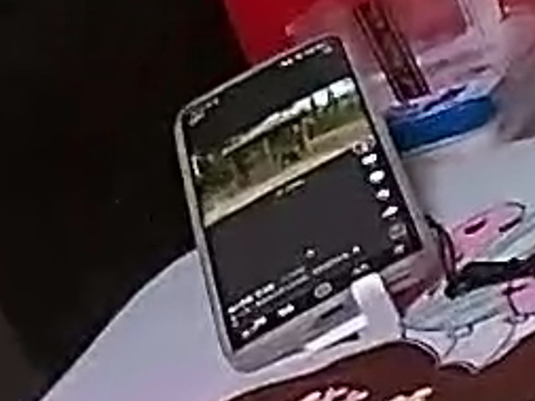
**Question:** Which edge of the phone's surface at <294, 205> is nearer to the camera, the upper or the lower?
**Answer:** The lower edge

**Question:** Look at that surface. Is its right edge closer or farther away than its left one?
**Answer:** Closer

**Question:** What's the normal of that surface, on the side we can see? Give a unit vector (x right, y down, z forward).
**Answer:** (-0.43, -0.68, -0.60)

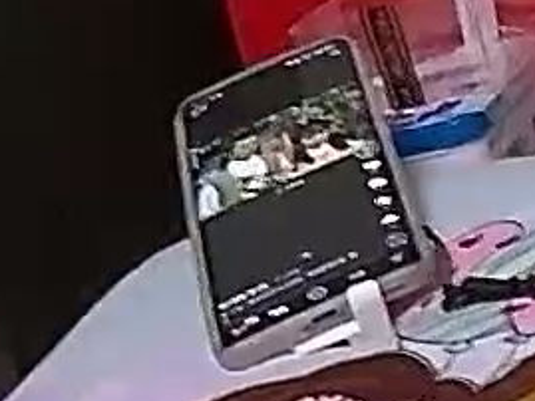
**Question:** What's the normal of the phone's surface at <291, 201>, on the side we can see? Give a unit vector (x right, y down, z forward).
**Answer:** (-0.33, -0.71, -0.62)

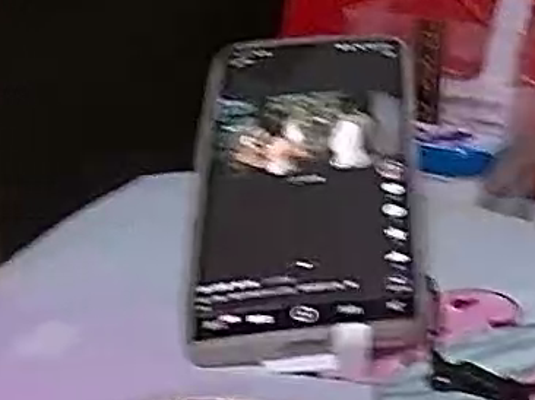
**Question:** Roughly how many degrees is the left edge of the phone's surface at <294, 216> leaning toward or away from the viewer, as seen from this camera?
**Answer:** 4 degrees away from the viewer

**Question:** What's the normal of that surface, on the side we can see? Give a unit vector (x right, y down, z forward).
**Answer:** (-0.07, -0.71, -0.70)

